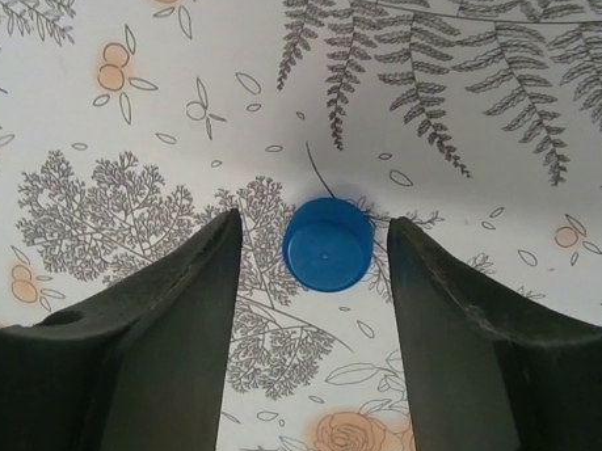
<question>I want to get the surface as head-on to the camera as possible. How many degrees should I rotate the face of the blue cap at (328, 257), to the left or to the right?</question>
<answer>Turn it 6° to the left.</answer>
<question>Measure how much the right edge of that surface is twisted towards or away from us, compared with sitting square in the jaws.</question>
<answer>4° away from us.</answer>
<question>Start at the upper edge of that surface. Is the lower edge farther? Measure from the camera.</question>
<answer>Yes.</answer>
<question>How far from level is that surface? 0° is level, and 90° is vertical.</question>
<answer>14°.</answer>
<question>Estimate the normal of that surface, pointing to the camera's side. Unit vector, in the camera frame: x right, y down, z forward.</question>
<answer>x=0.03, y=0.51, z=-0.86</answer>
